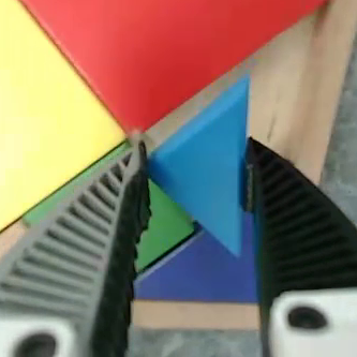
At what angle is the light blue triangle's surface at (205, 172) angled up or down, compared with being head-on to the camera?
down by 21 degrees
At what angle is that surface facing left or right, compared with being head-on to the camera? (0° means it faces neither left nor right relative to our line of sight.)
left by 17 degrees
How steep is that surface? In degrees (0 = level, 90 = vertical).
30 degrees
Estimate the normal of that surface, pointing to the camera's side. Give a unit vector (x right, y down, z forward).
[-0.32, 0.35, -0.88]
